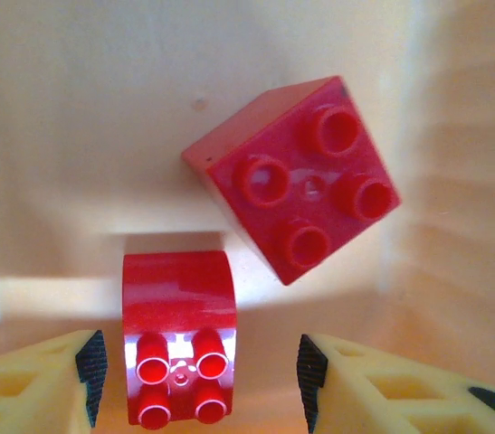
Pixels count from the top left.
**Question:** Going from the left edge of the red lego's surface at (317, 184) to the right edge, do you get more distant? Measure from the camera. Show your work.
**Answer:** Normal (right, down, forward): (0.23, 0.26, -0.94)
Result: Yes

